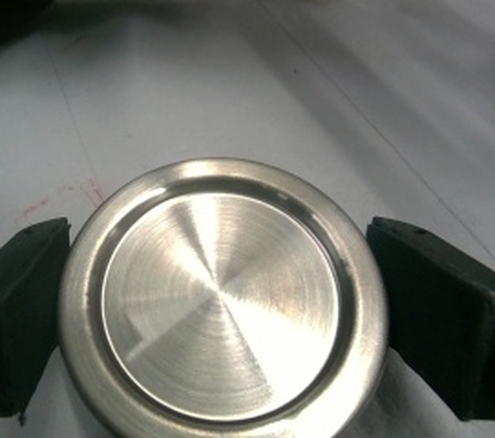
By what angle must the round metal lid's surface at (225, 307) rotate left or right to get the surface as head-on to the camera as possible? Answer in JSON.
{"turn": "left", "degrees": 1}

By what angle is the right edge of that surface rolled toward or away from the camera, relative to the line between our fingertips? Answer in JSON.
{"direction": "toward", "degrees": 5}

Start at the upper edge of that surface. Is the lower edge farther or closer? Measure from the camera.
Closer.

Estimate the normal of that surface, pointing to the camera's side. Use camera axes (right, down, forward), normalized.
(0.07, -0.48, -0.87)

